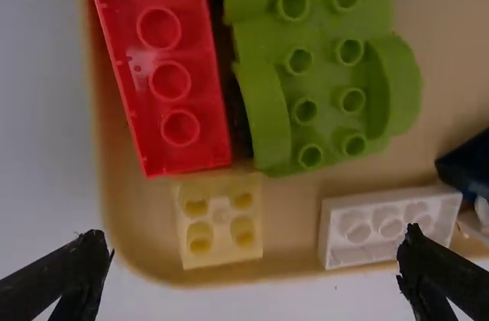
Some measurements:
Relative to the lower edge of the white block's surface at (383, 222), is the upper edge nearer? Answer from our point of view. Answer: Yes
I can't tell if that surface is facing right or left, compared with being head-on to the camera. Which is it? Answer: Right
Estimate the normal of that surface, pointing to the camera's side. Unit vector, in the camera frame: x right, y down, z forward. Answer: x=0.14, y=0.36, z=-0.92
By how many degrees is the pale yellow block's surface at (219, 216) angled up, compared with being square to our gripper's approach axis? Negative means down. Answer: 5
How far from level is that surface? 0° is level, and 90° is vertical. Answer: 1 degree
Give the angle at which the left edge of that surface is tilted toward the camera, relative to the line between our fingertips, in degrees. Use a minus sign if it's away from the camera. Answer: 11
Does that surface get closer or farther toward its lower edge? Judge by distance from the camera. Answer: Farther
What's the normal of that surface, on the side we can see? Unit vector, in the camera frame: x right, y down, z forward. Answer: x=0.17, y=0.41, z=-0.90
